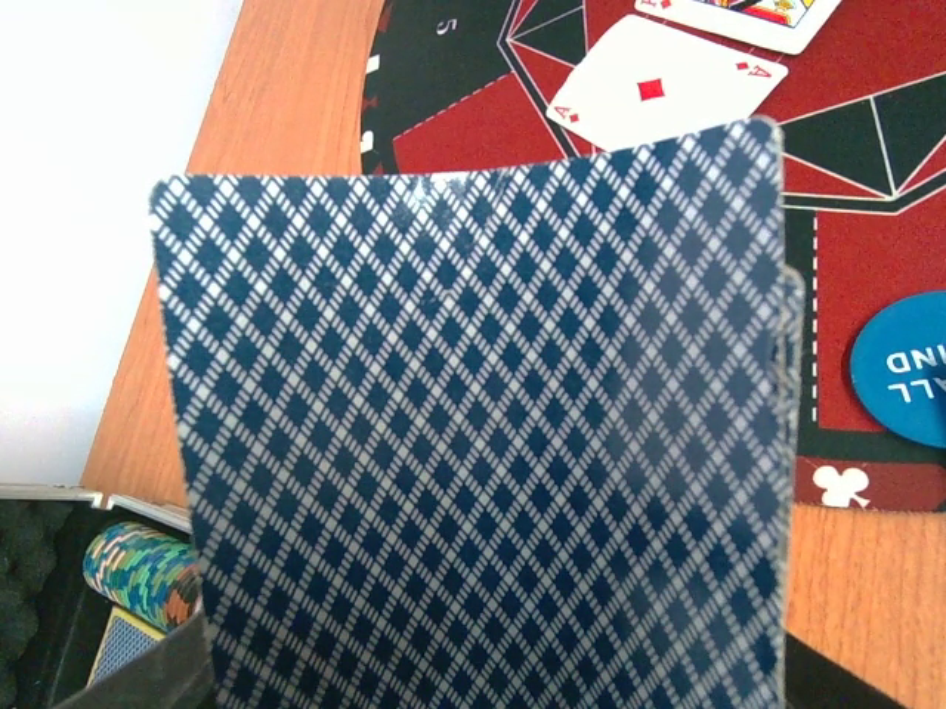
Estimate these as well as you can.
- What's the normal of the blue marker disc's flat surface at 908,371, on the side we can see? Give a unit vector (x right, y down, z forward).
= x=-0.53, y=-0.26, z=-0.81
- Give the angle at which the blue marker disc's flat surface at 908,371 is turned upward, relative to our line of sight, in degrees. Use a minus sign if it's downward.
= 14
